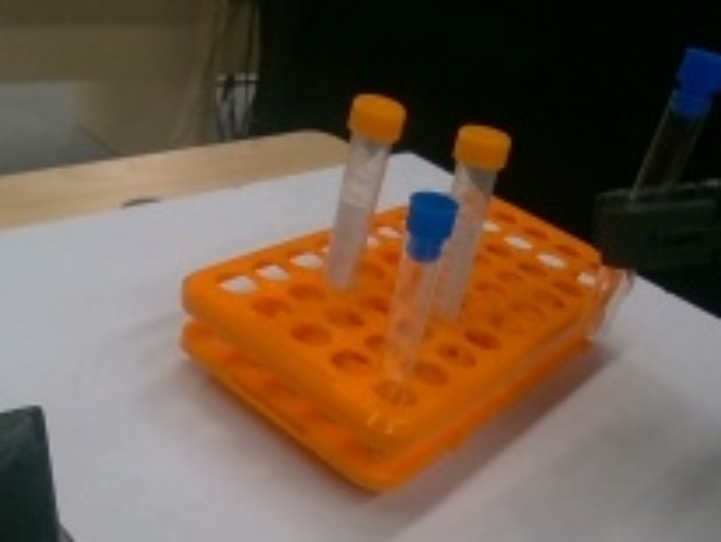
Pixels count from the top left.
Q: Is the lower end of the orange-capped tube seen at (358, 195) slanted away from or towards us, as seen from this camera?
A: away
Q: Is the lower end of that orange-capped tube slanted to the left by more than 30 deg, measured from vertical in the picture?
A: no
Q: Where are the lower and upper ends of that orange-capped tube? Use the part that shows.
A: (335, 288) and (383, 96)
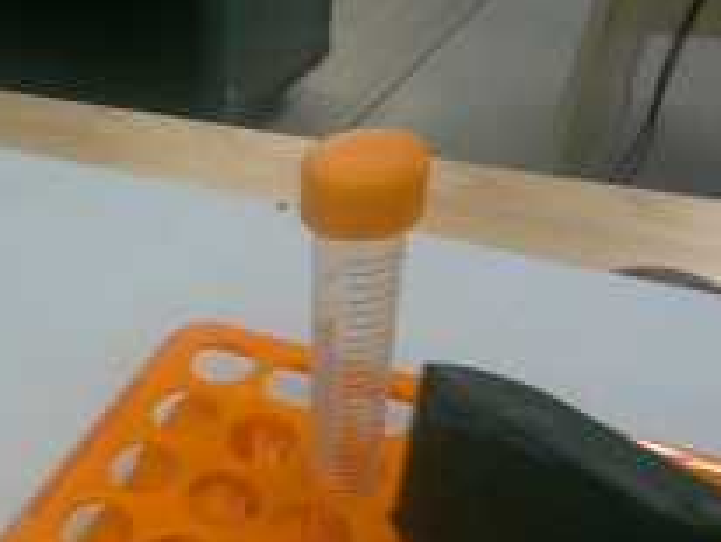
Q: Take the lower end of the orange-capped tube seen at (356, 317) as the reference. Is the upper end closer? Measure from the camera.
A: yes
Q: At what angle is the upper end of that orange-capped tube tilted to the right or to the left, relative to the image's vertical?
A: 4 deg right
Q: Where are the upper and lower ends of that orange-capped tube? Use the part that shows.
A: (368, 132) and (344, 491)
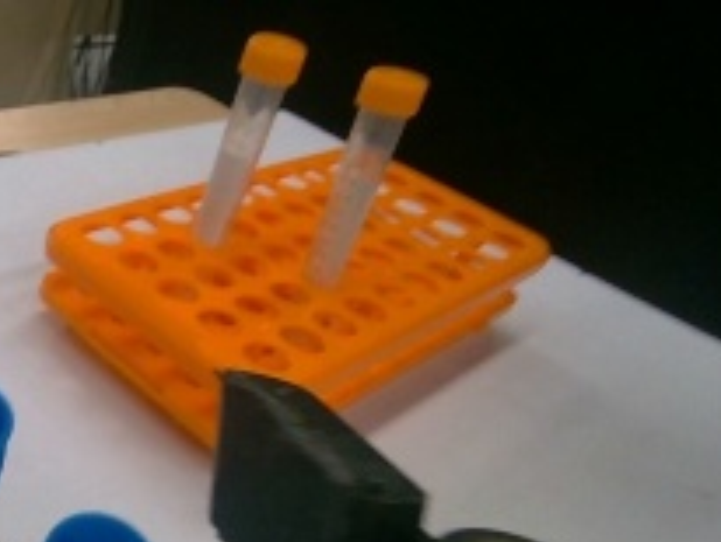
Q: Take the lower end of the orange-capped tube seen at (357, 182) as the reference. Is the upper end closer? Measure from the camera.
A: yes
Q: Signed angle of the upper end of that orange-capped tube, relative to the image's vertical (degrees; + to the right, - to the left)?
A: 21
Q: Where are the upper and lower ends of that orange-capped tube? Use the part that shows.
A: (401, 69) and (317, 284)
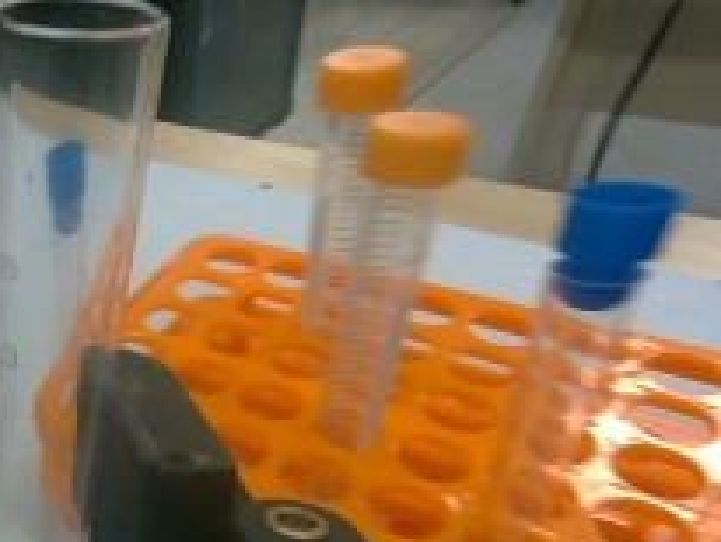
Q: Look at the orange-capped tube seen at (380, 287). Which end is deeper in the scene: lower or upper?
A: lower
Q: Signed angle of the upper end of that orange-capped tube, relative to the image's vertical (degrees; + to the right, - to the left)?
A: 12
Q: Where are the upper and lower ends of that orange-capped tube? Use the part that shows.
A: (417, 114) and (345, 444)
